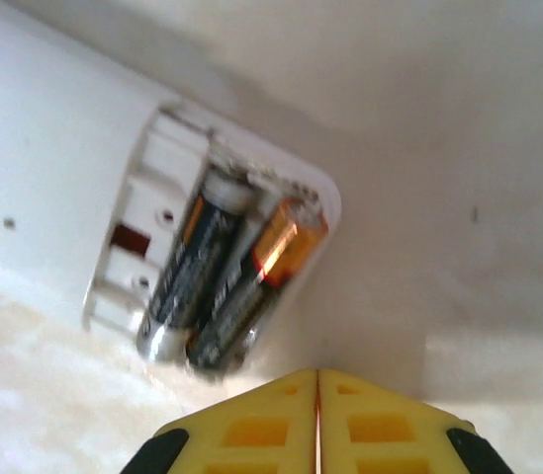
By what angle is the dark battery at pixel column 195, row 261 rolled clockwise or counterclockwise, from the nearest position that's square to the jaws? 28 degrees clockwise.
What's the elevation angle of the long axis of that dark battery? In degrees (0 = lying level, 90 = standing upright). 1 degree.
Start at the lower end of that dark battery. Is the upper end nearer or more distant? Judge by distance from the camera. Nearer.
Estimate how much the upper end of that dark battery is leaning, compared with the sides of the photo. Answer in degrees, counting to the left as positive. -25
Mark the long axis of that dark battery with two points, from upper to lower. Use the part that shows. column 237, row 170 and column 150, row 359
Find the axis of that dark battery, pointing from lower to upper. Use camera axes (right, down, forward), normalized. [0.43, -0.81, -0.39]
